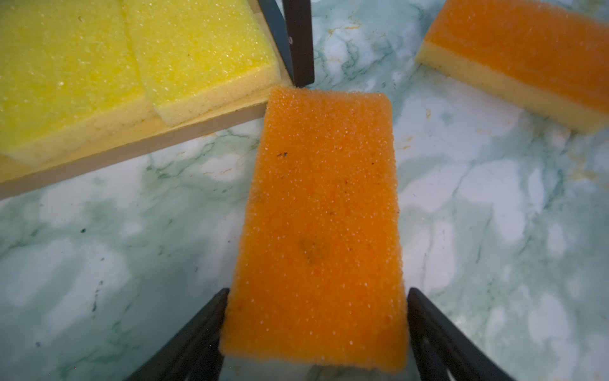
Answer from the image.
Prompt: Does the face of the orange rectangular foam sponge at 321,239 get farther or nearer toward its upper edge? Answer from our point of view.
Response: Farther.

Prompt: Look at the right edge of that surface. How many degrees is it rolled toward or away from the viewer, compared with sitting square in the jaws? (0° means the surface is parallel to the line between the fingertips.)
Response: 1 degree away from the viewer.

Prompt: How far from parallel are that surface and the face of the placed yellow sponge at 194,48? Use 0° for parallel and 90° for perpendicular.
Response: 3 degrees.

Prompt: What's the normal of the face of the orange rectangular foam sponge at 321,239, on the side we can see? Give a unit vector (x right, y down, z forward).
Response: (-0.03, -0.37, -0.93)

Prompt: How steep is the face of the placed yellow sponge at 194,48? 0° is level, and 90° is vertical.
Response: 1 degree.

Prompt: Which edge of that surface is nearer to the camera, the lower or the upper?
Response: The lower edge.

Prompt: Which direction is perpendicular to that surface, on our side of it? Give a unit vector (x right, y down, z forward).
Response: (-0.05, -0.32, -0.95)

